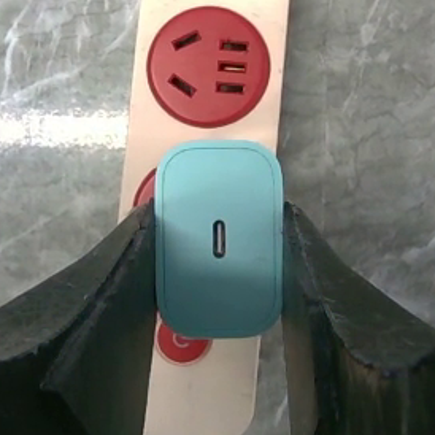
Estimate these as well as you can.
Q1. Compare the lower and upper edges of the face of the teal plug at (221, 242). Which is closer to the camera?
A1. Upper

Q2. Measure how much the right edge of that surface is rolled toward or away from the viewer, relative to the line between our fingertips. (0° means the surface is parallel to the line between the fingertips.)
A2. 3 deg away

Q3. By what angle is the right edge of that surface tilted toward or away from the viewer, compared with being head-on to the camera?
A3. 0 deg

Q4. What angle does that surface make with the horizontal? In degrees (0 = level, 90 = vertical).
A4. 4 deg

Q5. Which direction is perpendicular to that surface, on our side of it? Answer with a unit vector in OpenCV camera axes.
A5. [0.00, 0.10, -0.99]

